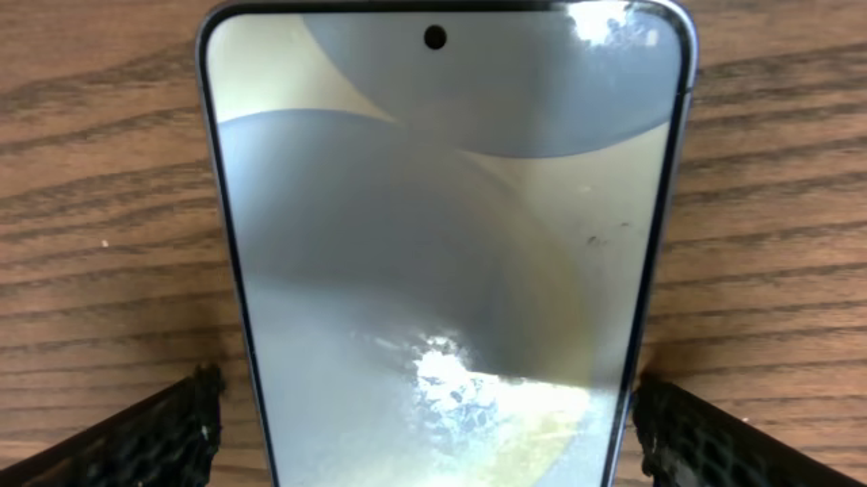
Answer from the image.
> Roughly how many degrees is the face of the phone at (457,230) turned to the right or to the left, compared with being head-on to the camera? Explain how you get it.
Normal (right, down, forward): x=-0.04, y=0.34, z=-0.94
Result: 0 degrees.
